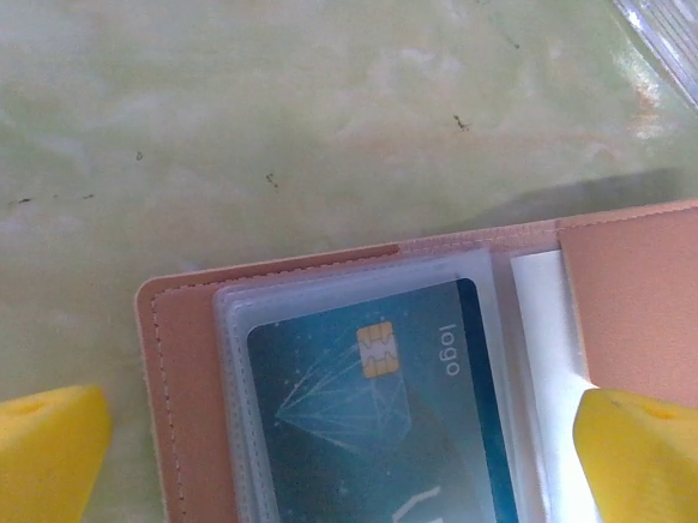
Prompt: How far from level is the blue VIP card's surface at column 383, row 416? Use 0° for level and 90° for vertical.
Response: 2 degrees

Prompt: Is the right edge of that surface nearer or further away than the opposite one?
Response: further away

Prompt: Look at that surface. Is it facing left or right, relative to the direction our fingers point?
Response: right

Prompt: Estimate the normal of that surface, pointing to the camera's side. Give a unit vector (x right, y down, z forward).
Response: [0.28, -0.01, -0.96]

